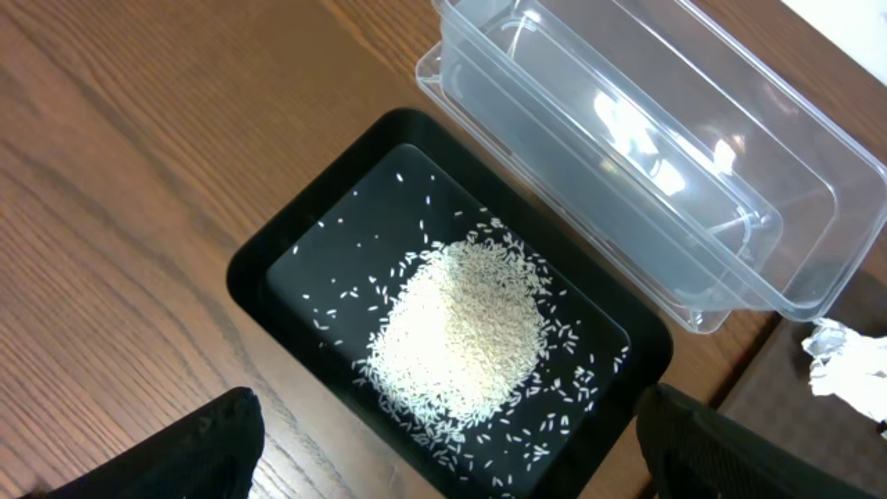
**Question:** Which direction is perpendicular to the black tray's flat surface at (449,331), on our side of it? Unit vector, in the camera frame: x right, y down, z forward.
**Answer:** [0.11, -0.22, -0.97]

